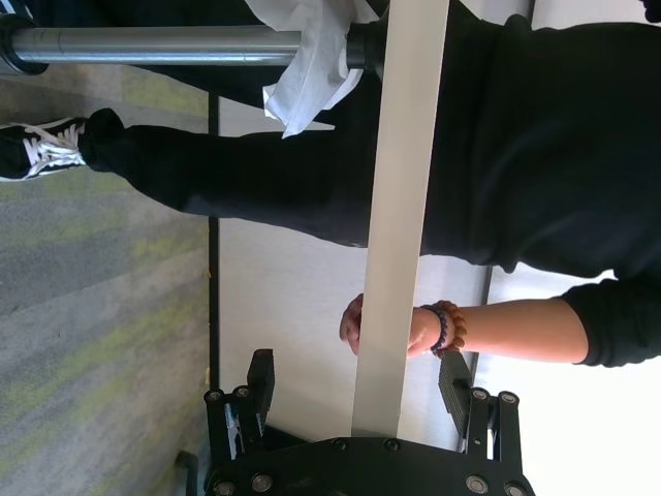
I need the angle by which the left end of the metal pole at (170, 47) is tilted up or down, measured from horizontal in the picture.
1° up.
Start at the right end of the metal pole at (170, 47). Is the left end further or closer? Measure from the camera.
Further.
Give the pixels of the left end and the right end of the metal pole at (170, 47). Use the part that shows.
(12, 45) and (300, 48)
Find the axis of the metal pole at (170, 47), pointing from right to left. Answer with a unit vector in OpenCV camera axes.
[-0.96, -0.13, 0.25]
